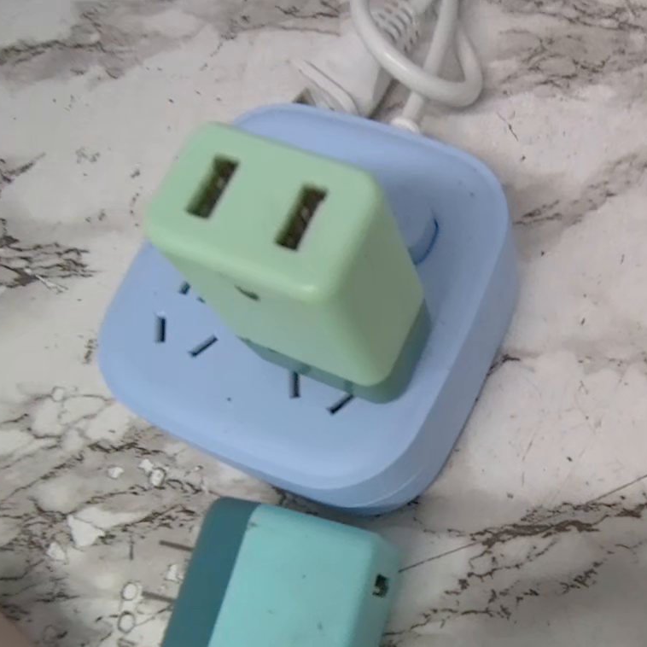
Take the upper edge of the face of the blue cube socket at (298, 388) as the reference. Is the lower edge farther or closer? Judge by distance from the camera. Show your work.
Normal (right, down, forward): [-0.36, -0.48, -0.80]
Result: Closer.
